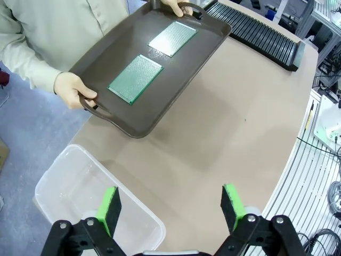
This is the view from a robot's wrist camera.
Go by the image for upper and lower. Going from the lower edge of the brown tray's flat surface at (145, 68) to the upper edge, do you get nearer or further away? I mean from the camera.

Further away

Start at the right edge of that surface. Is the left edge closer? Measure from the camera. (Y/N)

N

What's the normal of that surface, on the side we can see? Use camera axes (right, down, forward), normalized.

[-0.09, -0.33, -0.94]

